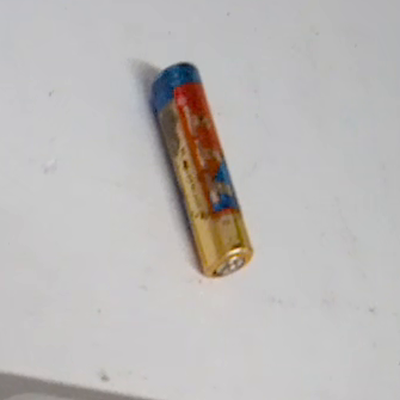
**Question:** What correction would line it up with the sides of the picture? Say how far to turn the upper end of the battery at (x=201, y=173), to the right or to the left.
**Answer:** turn it 17 degrees to the right

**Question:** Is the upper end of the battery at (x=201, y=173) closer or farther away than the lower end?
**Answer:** farther away

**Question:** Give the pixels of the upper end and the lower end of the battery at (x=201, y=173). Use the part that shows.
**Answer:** (x=168, y=67) and (x=231, y=272)

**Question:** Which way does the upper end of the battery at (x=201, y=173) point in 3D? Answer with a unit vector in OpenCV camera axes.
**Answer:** (-0.33, -0.85, 0.42)

